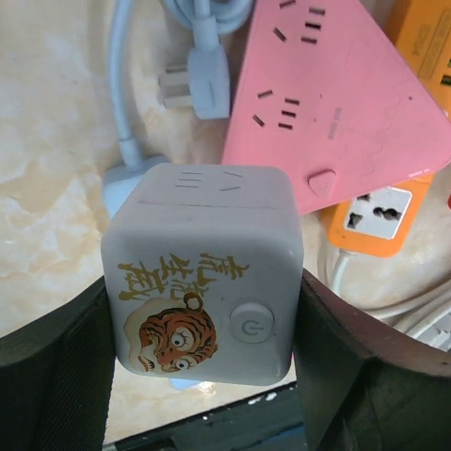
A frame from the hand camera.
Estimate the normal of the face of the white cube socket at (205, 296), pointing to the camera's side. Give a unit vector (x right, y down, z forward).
x=-0.06, y=0.37, z=-0.93
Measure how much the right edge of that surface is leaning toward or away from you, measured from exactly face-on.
7° toward
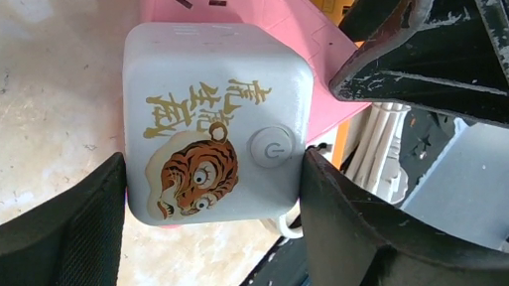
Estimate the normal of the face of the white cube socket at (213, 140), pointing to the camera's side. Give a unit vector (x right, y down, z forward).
x=0.26, y=0.43, z=-0.86
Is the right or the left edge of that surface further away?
right
